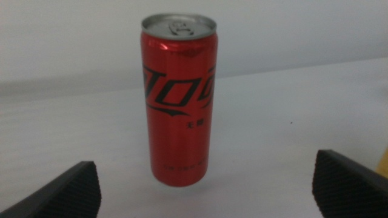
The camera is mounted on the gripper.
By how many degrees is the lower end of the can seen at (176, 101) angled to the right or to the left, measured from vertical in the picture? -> Right by 1°
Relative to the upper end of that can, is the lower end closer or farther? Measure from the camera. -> Farther
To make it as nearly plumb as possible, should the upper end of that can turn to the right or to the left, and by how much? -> Turn it left by 1°
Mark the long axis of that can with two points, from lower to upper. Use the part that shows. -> (177, 187) and (175, 13)
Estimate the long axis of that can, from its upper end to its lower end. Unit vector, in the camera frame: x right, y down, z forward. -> x=-0.02, y=0.84, z=0.55
